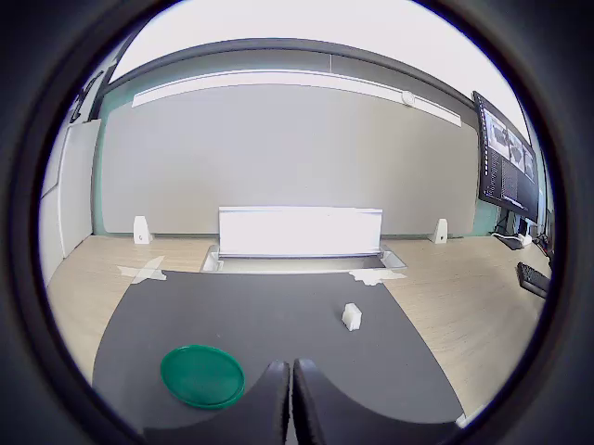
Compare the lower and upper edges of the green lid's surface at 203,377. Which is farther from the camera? Upper
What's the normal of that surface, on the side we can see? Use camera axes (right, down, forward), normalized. x=0.05, y=-0.95, z=-0.32
